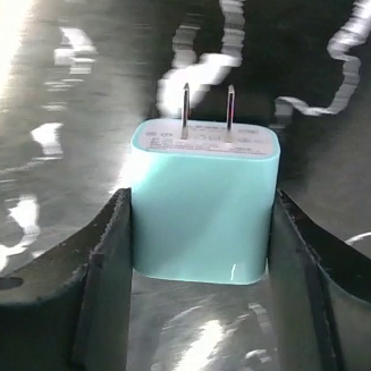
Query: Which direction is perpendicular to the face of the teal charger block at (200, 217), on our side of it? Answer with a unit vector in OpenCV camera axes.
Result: (-0.13, 0.38, -0.91)
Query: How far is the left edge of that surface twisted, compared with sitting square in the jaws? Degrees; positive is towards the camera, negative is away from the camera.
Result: -5
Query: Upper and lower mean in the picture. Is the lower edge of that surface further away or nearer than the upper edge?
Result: Further away
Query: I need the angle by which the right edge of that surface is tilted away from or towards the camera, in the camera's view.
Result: Towards by 6°
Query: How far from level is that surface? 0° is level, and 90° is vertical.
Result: 6°
